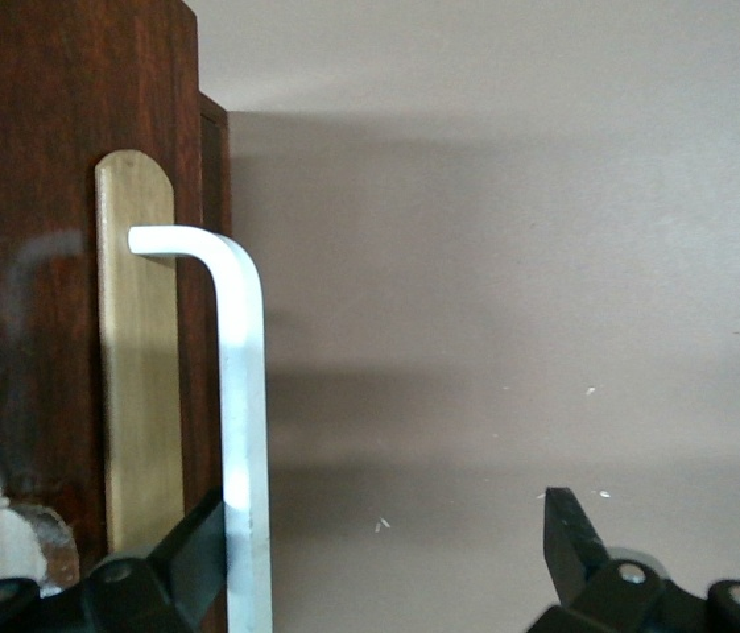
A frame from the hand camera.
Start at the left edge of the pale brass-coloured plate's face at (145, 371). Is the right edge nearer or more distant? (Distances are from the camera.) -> more distant
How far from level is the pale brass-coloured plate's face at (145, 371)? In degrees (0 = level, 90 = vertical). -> 80 degrees
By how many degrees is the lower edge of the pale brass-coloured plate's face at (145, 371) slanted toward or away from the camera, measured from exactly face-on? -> 1 degree toward the camera
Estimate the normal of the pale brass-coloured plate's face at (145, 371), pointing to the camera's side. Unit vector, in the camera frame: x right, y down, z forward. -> (0.91, -0.06, -0.42)
